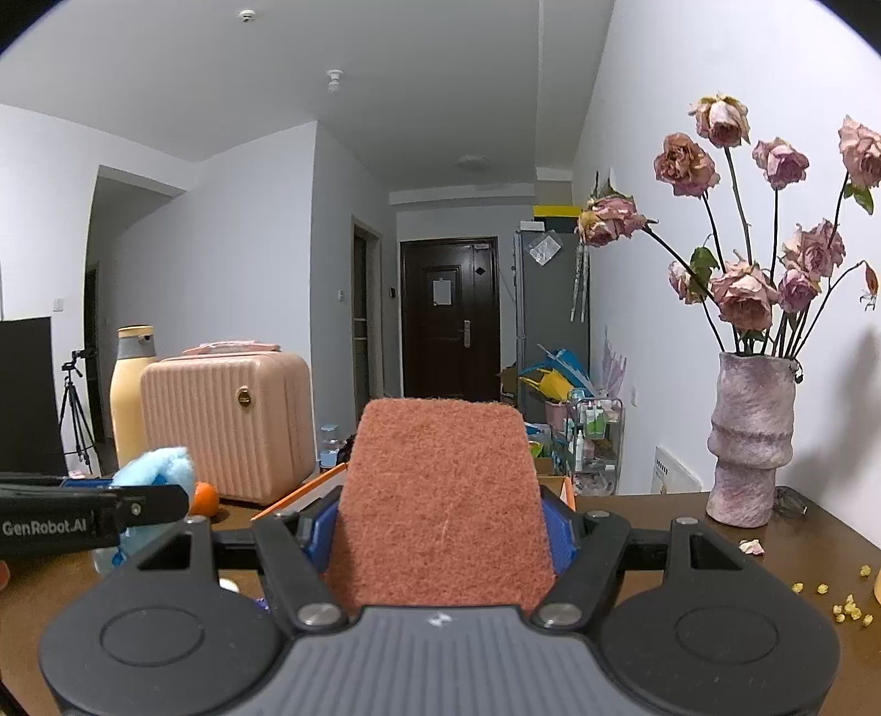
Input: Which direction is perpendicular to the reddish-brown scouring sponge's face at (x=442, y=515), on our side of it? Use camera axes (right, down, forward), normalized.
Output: (0.05, -0.84, -0.54)
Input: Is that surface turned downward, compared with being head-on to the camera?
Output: Nope
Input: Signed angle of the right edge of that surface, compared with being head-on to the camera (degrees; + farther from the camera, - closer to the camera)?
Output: 3
